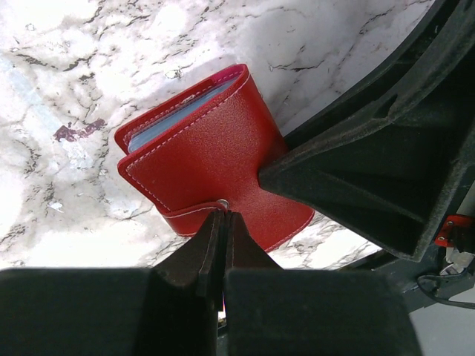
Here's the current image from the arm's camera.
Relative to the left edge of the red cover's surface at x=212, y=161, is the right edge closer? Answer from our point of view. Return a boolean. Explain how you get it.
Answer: Normal (right, down, forward): x=0.29, y=0.50, z=-0.81
Result: false
